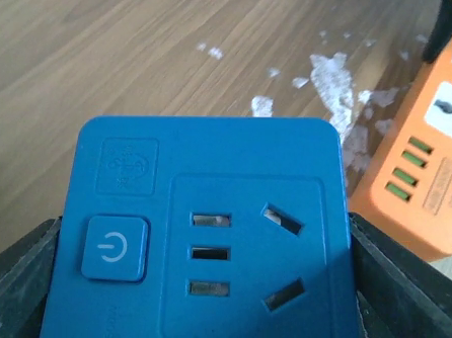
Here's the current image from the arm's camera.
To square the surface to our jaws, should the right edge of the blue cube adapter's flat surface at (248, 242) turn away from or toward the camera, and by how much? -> Turn it away from the camera by 4°
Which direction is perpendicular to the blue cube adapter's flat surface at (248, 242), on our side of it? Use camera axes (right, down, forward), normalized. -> x=-0.02, y=-0.23, z=-0.97
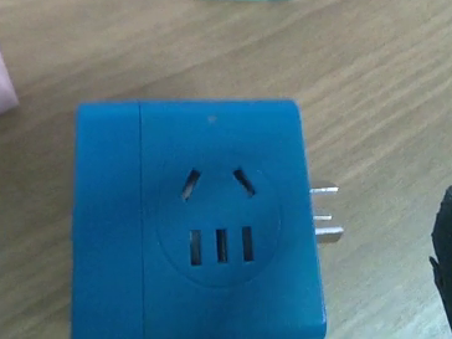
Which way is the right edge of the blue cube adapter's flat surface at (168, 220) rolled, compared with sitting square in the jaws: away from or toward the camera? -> Away from the camera
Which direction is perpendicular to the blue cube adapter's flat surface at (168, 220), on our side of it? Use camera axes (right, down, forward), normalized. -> x=0.23, y=-0.14, z=-0.96
